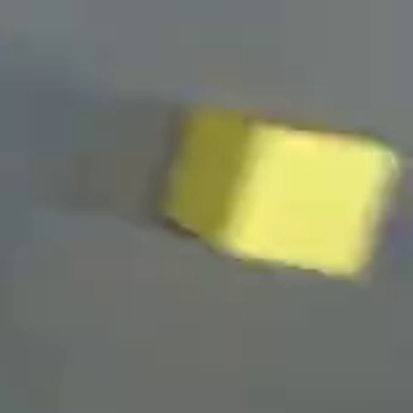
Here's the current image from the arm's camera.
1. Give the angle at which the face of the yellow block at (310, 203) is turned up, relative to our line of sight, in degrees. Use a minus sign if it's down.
-17
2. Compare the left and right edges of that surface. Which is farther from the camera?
Right
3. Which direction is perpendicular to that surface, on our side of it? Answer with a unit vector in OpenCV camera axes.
x=0.45, y=0.25, z=-0.86
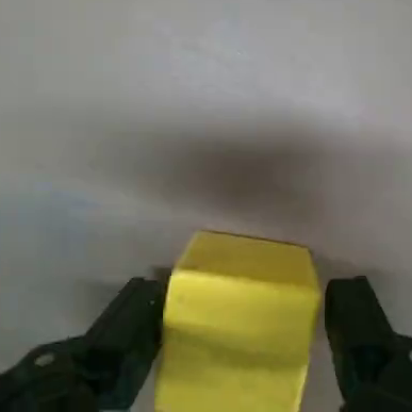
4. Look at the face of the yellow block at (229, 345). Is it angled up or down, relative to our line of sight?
Down
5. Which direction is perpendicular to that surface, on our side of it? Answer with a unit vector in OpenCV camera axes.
x=-0.12, y=0.21, z=-0.97
